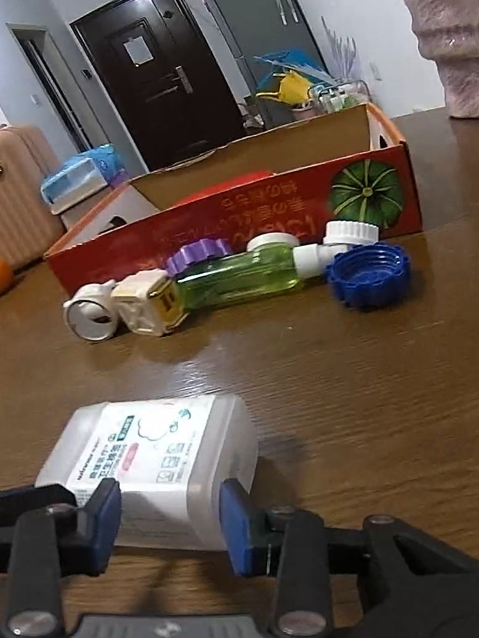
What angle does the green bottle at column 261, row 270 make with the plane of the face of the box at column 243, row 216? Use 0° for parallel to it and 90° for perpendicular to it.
4 degrees.
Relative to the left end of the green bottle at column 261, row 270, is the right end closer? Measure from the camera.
Yes.
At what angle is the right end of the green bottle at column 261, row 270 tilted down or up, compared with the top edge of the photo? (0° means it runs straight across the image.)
16 degrees up.
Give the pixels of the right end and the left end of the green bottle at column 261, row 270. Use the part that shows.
column 343, row 248 and column 179, row 295
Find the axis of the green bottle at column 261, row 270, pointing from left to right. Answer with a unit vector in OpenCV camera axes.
(0.93, -0.25, -0.27)
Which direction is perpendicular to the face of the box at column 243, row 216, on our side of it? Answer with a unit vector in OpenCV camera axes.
(-0.15, 0.60, -0.79)
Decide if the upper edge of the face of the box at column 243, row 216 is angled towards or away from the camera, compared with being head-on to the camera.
Towards.
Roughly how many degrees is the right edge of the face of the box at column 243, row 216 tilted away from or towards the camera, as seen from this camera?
9 degrees towards.
